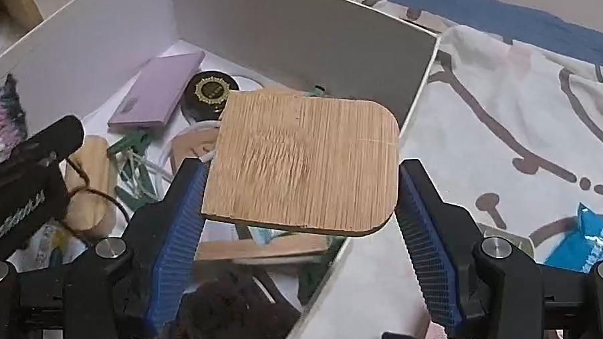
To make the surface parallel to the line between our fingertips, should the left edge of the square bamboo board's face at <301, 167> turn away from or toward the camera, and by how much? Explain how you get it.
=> Normal (right, down, forward): x=-0.08, y=-0.36, z=-0.93
Line between the fingertips: x=1.00, y=0.00, z=0.00
Result: Turn it 5 degrees toward the camera
